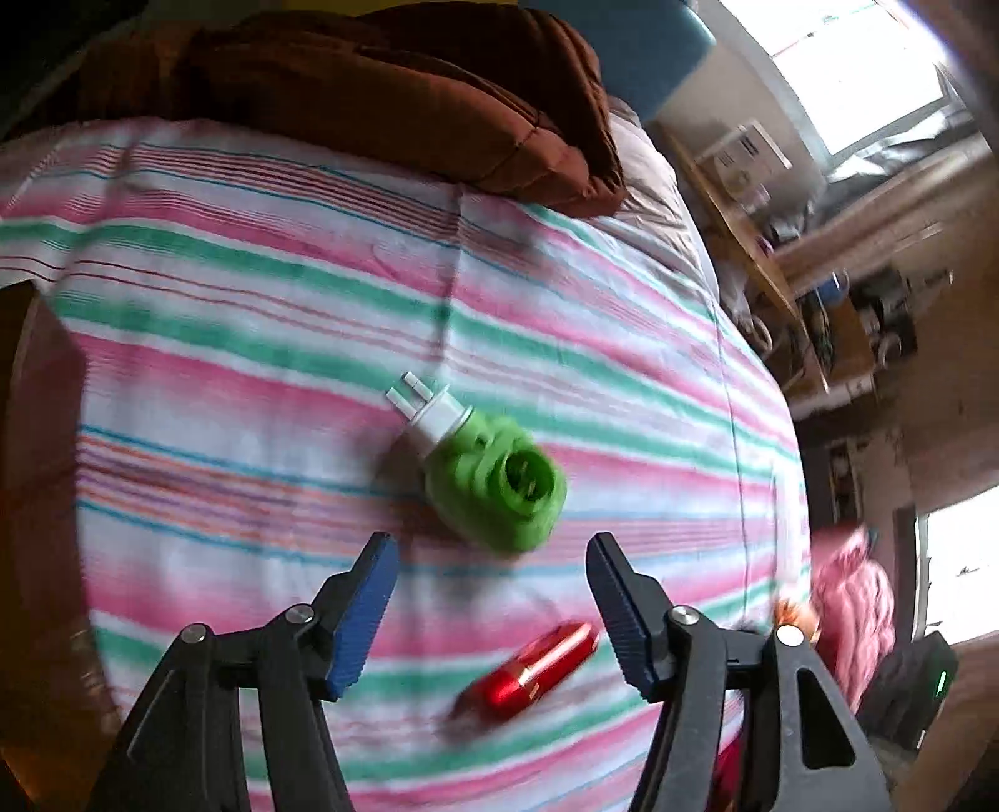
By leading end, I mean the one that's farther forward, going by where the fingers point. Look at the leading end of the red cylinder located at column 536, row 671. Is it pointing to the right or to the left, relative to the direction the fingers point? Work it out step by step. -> Ends: right column 593, row 625; left column 477, row 712
Axis, left to right (right, down, forward): [0.75, -0.19, 0.64]
Fingers: [-0.03, -0.20, 0.98]
Result: Right.
